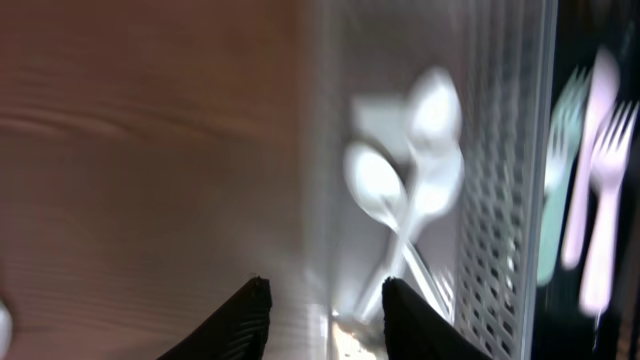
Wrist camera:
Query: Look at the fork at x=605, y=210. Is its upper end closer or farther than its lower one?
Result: Closer
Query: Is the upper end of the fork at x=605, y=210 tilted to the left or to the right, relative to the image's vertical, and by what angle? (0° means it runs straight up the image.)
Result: Right by 5 deg
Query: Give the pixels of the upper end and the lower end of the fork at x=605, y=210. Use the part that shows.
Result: x=615, y=103 and x=595, y=317
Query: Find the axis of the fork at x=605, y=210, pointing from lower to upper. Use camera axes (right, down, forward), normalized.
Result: (0.00, -0.99, -0.10)
